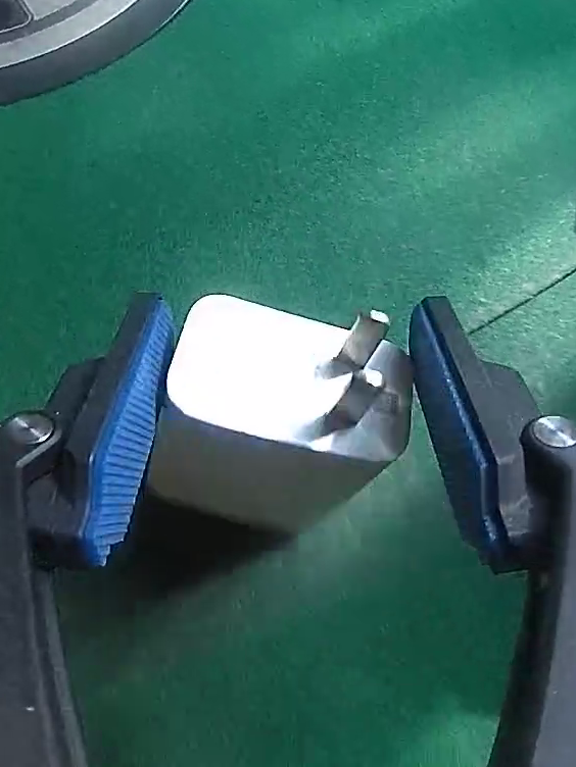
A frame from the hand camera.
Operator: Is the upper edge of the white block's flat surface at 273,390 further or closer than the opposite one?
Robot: further
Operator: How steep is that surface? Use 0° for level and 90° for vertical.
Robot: 5°
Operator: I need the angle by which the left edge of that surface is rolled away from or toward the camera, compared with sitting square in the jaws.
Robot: 7° toward
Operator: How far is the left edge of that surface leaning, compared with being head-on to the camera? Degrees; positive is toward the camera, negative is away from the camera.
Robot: 7
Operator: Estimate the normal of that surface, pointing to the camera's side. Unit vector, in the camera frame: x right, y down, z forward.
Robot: x=0.13, y=-0.35, z=-0.93
